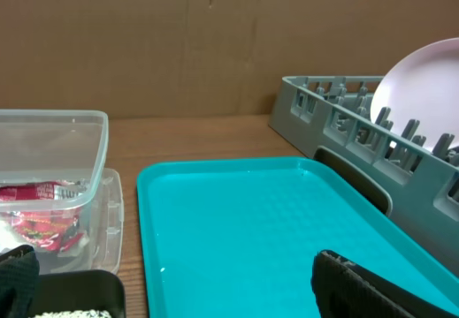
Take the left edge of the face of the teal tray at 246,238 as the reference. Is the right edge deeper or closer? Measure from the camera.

deeper

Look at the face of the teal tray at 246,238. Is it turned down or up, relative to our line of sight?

up

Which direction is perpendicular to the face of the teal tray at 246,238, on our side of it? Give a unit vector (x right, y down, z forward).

x=0.15, y=-0.86, z=-0.49

